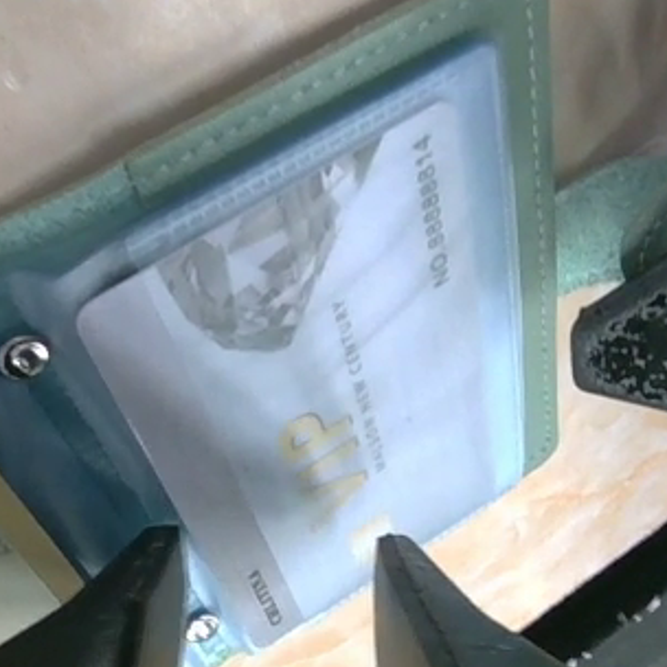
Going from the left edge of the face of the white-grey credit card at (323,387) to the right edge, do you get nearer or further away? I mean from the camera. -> further away
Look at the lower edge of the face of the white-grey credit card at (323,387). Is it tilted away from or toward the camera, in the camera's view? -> away from the camera
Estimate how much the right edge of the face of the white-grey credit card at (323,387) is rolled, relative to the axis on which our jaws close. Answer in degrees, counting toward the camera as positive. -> -30
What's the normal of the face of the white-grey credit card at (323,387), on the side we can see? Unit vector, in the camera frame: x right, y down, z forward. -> x=0.55, y=0.51, z=-0.66
